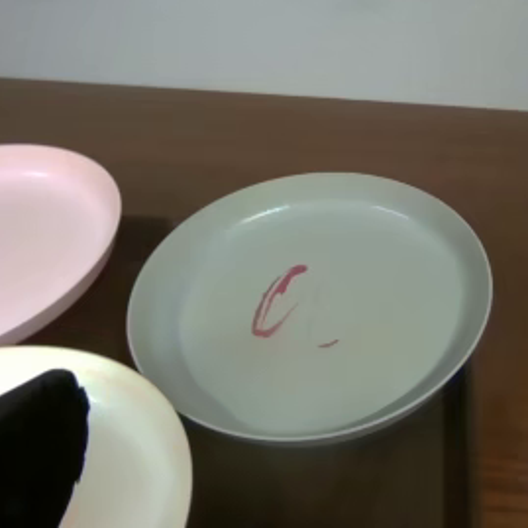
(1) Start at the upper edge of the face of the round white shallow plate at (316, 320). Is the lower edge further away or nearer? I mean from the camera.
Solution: nearer
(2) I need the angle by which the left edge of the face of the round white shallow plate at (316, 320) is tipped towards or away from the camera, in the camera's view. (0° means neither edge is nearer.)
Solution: 6° away from the camera
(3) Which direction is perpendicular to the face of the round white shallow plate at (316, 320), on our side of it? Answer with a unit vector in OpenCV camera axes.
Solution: (-0.12, -0.72, -0.68)
